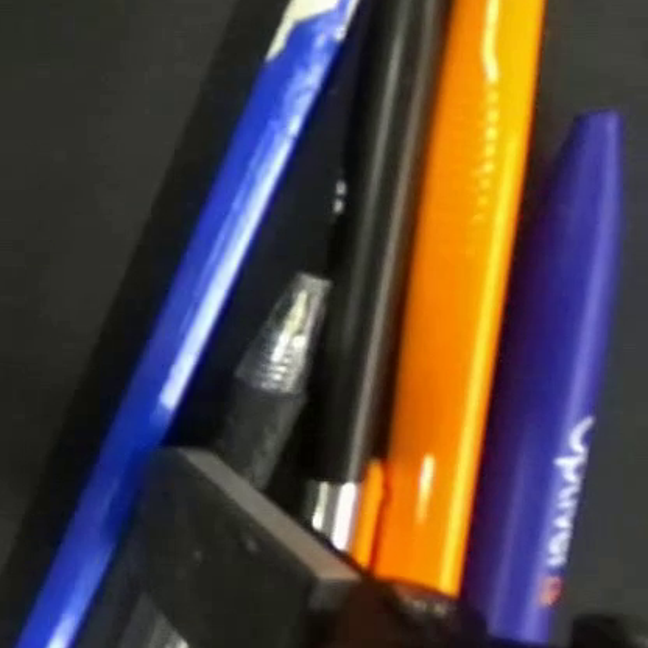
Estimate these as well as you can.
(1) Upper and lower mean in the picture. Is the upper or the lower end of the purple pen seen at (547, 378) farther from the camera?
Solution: the lower end
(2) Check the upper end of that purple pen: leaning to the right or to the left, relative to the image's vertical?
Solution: to the right
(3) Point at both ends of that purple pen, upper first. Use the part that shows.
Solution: (590, 111) and (505, 637)
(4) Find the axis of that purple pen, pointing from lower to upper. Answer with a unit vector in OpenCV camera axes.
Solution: [0.09, -0.98, -0.16]
